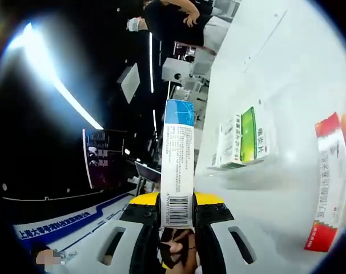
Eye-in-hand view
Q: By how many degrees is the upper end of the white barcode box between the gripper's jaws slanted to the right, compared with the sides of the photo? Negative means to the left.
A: 2
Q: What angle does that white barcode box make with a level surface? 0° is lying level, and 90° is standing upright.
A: 11°.
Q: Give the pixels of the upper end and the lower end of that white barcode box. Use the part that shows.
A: (179, 100) and (174, 227)
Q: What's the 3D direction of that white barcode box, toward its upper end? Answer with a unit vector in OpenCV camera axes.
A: x=0.05, y=-0.95, z=0.32
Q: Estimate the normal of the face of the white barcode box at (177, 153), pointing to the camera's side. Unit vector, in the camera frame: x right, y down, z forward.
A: x=0.08, y=-0.30, z=-0.95
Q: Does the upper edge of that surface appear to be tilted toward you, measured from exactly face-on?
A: No.
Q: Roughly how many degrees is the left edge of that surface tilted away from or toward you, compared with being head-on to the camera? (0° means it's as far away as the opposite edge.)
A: Toward by 6°.
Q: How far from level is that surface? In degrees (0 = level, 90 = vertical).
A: 89°.
